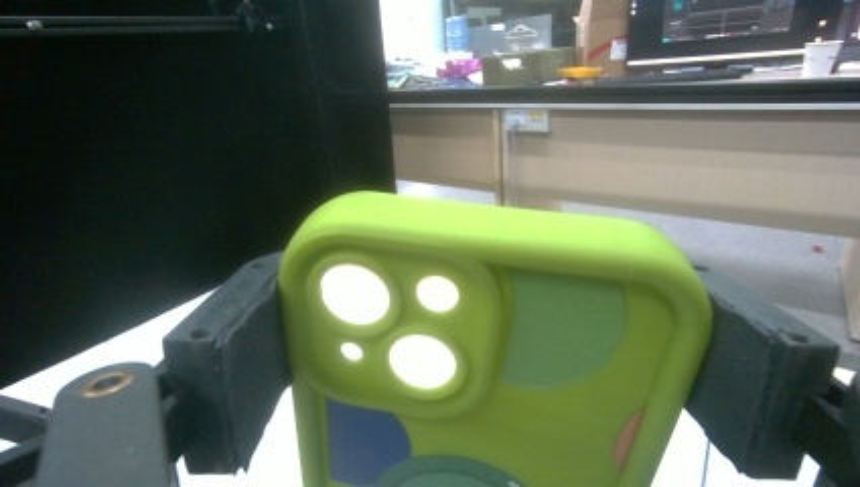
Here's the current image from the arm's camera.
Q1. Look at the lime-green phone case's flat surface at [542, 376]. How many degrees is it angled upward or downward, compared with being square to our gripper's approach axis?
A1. 1° down

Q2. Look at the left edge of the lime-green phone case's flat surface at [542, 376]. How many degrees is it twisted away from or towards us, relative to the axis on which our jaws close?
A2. 7° away

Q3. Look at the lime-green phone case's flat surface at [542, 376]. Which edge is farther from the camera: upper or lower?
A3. lower

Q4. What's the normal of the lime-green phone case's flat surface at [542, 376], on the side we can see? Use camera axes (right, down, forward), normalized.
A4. x=-0.12, y=0.30, z=-0.95

